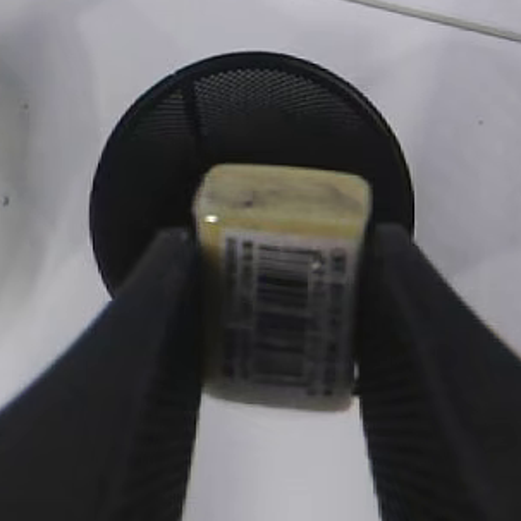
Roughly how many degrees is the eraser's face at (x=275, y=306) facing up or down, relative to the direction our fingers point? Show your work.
Normal (right, down, forward): [-0.12, 0.50, -0.86]
Fingers: [0.00, -0.60, 0.80]
Result: 7 deg up
